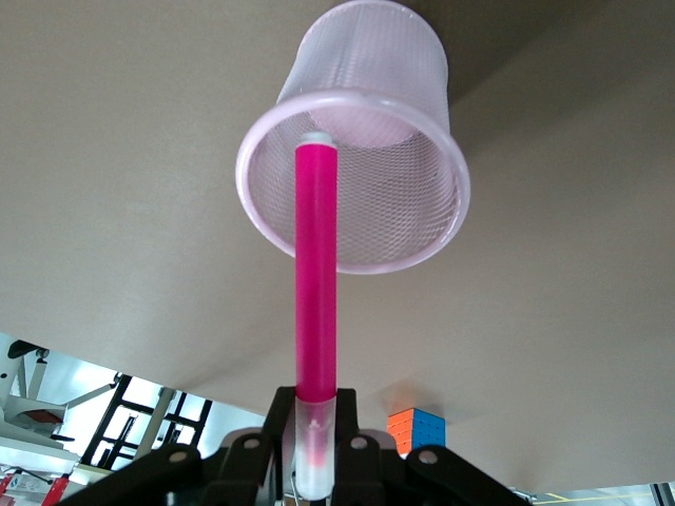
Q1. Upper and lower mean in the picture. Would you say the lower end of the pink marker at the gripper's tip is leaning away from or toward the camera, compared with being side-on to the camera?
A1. away from the camera

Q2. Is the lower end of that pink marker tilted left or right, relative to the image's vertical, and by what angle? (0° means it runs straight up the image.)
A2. 0°

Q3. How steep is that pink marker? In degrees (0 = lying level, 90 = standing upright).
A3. 43°

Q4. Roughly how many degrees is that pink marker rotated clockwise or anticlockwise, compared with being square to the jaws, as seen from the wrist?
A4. 2° clockwise

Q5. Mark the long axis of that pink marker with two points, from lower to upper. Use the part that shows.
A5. (316, 499) and (315, 132)

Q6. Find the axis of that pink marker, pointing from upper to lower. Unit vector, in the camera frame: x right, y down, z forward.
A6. x=-0.01, y=0.99, z=0.14

